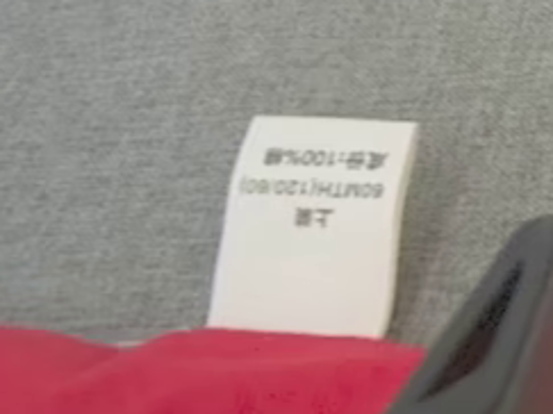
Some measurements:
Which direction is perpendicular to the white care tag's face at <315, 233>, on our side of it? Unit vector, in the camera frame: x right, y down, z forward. [-0.47, -0.26, -0.84]
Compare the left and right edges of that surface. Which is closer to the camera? The right edge.
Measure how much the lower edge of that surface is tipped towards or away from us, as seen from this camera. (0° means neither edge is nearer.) Towards us by 16 degrees.
